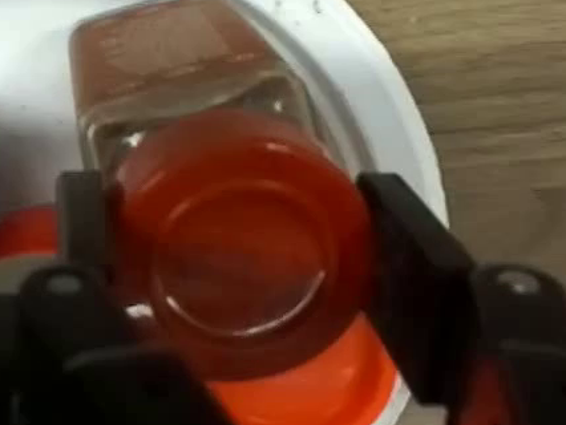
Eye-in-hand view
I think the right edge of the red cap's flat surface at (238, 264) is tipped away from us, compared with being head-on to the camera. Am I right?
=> Yes.
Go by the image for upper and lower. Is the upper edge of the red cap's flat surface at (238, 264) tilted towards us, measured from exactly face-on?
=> Yes.
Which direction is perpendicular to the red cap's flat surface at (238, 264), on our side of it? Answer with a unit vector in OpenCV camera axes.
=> (0.21, 0.31, -0.93)
